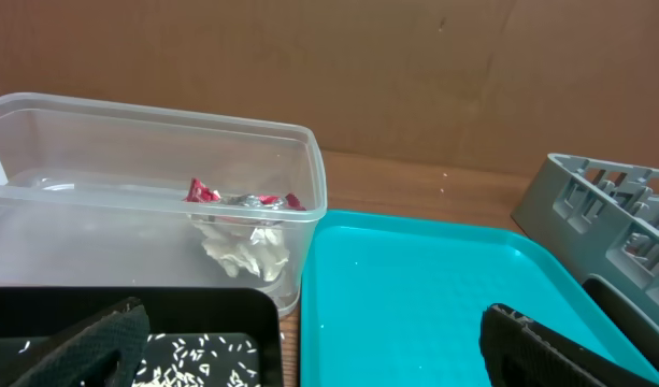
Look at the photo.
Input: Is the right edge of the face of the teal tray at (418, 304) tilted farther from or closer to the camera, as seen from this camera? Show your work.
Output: Normal (right, down, forward): [0.18, -0.85, -0.50]
Result: farther
